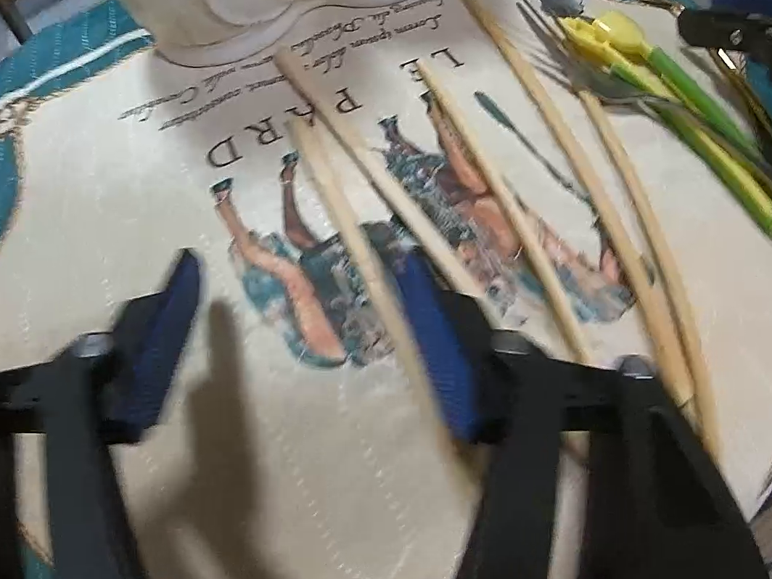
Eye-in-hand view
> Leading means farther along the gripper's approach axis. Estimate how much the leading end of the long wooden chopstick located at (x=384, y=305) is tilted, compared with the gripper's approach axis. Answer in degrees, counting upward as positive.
32
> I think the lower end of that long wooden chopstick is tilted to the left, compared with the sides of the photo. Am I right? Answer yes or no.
No.
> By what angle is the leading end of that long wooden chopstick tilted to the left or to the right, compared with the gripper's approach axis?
Left by 21 degrees.
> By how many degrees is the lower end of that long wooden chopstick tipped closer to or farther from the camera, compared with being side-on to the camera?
Closer by 21 degrees.
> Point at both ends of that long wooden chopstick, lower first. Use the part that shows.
(x=470, y=490) and (x=295, y=117)
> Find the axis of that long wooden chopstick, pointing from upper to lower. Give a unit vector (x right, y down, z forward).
x=0.41, y=0.85, z=-0.32
